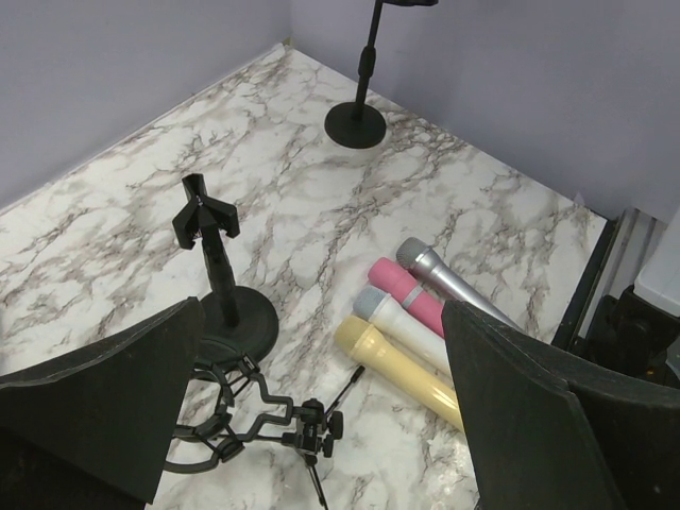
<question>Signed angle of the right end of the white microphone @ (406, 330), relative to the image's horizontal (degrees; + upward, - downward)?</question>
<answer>-38</answer>
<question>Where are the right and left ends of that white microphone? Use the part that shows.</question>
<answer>(456, 368) and (359, 293)</answer>
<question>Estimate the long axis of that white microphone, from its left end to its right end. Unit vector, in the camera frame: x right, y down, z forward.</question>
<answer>x=0.79, y=0.61, z=-0.08</answer>
